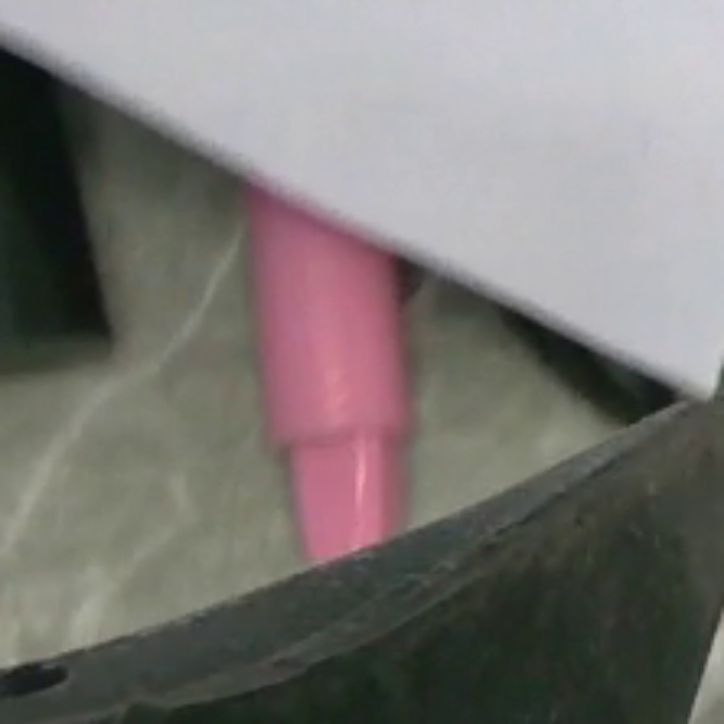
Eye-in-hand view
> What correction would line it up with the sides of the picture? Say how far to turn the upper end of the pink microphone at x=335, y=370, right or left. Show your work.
Ends: upper x=308, y=185; lower x=362, y=553
Result: Turn it 8 degrees right
